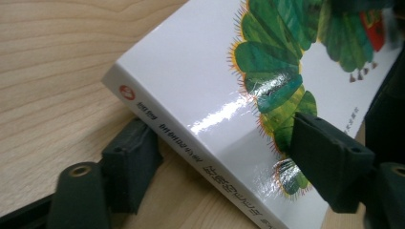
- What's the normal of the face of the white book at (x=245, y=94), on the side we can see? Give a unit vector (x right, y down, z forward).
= [0.47, -0.12, -0.88]
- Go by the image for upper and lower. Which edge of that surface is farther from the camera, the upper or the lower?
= The upper edge
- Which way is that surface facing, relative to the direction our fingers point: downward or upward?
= Upward
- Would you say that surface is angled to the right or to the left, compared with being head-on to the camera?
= To the right
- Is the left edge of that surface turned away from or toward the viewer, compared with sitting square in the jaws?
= Toward the viewer
